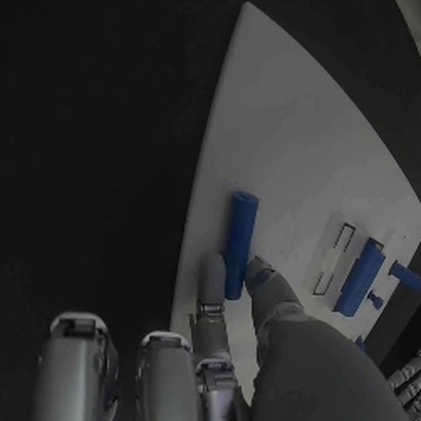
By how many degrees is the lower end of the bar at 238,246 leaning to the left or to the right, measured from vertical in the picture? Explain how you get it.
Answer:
Ends: lower 231,300; upper 245,192
Result: Left by 7 deg.
